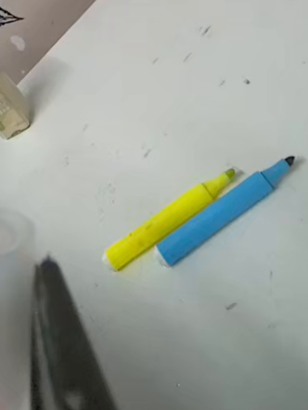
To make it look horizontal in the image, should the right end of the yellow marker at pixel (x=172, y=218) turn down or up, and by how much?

turn it down by 36 degrees

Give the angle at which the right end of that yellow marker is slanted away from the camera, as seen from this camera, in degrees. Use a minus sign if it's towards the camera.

-5

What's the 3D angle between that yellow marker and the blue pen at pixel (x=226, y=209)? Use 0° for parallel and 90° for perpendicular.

3 degrees

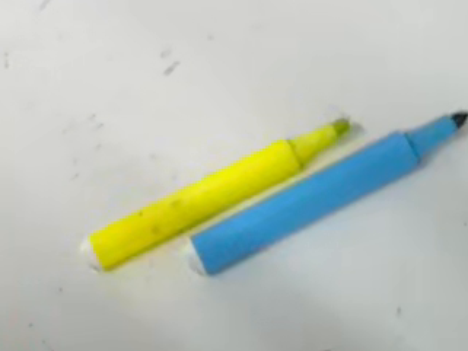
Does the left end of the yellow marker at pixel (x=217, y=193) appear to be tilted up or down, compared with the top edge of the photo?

down

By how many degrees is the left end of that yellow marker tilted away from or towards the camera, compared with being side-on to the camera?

towards the camera by 2 degrees

